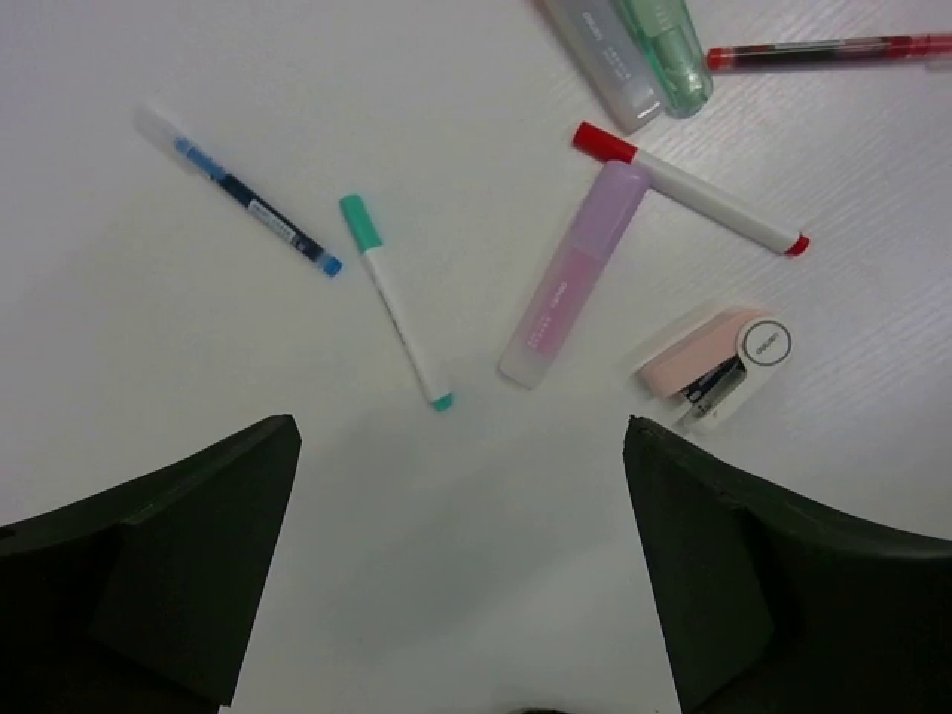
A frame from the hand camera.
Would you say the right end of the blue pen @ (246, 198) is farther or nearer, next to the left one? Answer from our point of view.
Nearer.
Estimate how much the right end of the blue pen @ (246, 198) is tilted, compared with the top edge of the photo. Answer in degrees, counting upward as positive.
-38
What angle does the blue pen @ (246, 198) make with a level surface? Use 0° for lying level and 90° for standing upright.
2 degrees.
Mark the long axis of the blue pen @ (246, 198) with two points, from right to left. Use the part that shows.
(338, 271) and (136, 111)
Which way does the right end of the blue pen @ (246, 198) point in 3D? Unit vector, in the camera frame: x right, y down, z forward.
(0.78, 0.62, -0.08)
